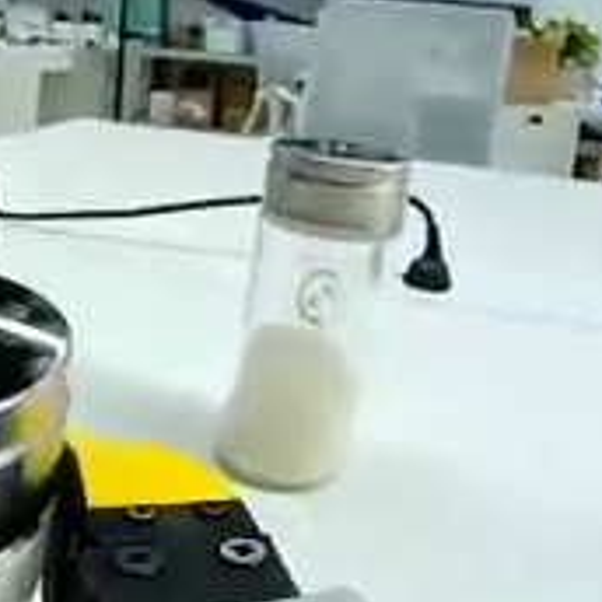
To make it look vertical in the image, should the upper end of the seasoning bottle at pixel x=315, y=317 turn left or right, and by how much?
turn it 11 degrees left

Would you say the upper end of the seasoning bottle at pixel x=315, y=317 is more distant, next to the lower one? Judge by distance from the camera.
no

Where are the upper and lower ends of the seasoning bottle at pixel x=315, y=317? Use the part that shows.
x=338, y=141 and x=273, y=490

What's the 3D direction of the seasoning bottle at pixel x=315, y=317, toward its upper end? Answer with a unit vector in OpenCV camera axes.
[0.14, -0.93, -0.35]

